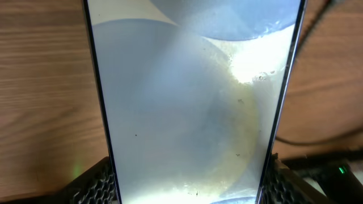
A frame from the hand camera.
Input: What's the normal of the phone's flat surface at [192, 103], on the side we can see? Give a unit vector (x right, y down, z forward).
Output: [0.01, 0.36, -0.93]
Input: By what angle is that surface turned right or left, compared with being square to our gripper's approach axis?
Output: right by 1 deg
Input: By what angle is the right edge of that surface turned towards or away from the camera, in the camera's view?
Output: away by 4 deg
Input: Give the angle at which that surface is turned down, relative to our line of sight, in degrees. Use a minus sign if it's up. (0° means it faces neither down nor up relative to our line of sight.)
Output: 22
